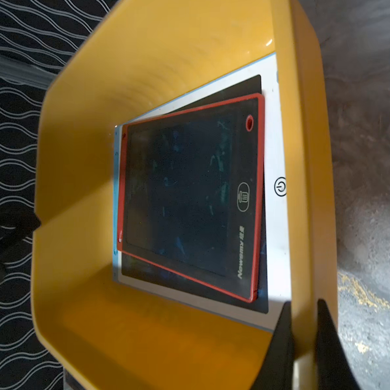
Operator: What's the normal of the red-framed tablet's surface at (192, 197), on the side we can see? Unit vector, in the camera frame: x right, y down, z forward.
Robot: [-0.82, 0.02, -0.58]
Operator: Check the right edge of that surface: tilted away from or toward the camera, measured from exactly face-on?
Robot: toward
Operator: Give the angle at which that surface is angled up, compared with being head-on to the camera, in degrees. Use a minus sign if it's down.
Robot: -2
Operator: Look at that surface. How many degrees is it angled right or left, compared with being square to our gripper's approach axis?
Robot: 30° left
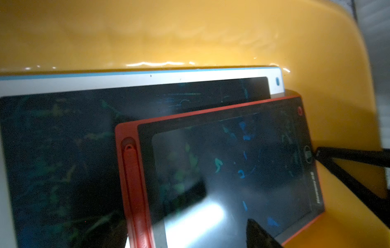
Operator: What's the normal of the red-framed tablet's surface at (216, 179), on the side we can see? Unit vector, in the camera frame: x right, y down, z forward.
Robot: [0.43, -0.02, -0.90]
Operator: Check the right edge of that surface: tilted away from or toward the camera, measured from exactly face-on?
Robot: away
